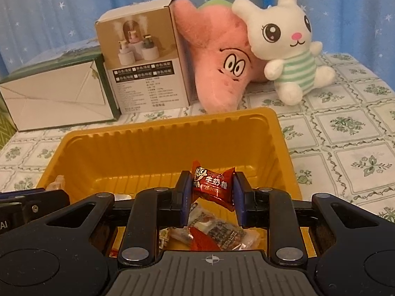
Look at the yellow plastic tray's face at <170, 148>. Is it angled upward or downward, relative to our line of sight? down
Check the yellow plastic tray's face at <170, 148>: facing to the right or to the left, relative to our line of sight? left
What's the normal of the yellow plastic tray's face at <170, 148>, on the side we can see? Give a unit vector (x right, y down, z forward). (-0.09, 0.49, -0.87)
